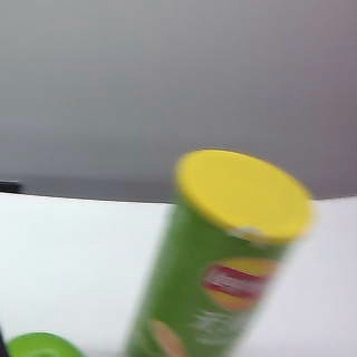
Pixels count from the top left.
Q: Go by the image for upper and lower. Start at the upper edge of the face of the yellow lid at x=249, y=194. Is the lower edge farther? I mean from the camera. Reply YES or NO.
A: NO
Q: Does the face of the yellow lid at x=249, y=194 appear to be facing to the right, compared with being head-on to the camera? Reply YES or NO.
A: YES
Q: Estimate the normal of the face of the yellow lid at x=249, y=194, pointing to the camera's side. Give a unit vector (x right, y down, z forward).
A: x=0.26, y=-0.77, z=-0.59
